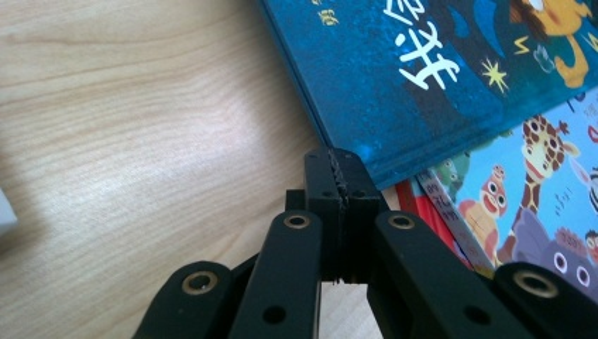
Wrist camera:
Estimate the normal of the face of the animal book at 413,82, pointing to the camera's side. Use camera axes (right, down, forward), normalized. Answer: (0.25, -0.26, -0.93)
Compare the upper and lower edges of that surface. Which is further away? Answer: Upper
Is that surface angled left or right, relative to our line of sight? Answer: Right
